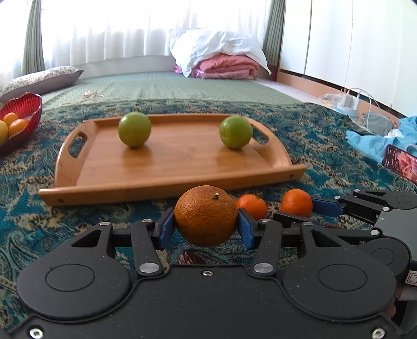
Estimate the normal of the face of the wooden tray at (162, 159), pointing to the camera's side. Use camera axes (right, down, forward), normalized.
x=0.09, y=-0.83, z=-0.56
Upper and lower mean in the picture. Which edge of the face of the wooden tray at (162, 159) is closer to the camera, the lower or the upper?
lower
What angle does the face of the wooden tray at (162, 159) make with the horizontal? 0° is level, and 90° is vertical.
1 deg
